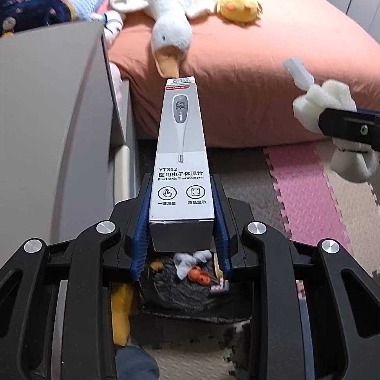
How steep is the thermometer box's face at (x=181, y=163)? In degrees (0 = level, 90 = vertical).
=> 17°.
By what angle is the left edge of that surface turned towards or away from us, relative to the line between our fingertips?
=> 4° away from us.
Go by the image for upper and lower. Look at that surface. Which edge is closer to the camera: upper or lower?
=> The lower edge.
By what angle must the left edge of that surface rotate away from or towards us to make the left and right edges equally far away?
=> Turn it 5° towards us.
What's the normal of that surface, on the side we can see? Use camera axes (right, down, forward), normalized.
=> (-0.03, -0.68, -0.73)
